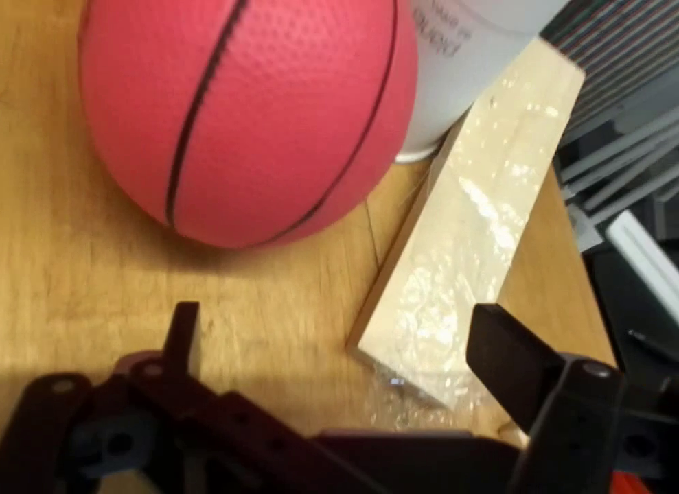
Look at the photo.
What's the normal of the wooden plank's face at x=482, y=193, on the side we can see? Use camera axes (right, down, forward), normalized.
x=0.41, y=-0.24, z=-0.88
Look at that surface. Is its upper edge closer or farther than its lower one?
Farther.
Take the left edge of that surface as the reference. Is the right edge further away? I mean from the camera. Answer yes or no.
Yes.
